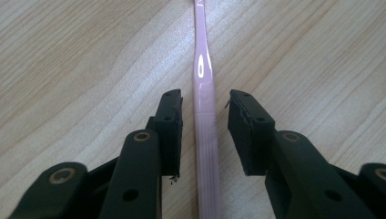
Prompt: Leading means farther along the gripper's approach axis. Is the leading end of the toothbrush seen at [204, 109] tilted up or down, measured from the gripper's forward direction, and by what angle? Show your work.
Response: Ends: upper [199, 0]; lower [209, 218]
Axis, lower to upper (right, down, forward): x=-0.04, y=-1.00, z=0.04
Fingers: x=0.00, y=-0.30, z=0.95
Result: 70° up

